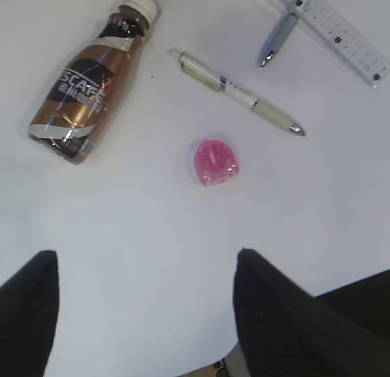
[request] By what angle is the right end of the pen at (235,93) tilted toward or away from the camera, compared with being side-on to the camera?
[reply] 0°.
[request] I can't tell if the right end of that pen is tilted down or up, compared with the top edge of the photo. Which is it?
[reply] Down.
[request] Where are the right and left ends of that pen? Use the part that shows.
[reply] (306,134) and (168,53)
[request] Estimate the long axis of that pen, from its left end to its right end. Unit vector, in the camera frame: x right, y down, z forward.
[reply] x=0.84, y=0.53, z=0.04
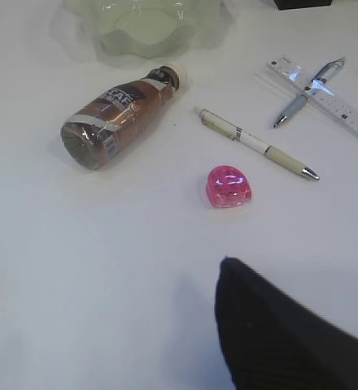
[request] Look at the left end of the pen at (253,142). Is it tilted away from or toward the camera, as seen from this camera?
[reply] Away from the camera.
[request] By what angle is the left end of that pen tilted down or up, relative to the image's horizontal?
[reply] Up by 29°.
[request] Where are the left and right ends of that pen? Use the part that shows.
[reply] (193,109) and (319,179)
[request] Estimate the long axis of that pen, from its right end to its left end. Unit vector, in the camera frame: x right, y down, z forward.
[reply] x=-0.77, y=-0.55, z=0.33
